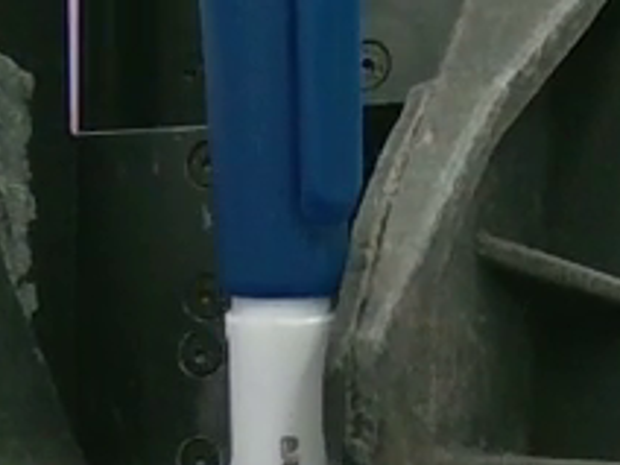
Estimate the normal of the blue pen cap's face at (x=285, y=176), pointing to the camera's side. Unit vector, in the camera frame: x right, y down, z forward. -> [0.07, 0.06, -1.00]
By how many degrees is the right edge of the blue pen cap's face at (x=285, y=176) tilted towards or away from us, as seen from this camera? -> 3 deg away from us
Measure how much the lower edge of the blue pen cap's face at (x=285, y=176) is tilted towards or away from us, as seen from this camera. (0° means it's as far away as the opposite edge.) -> 1 deg away from us
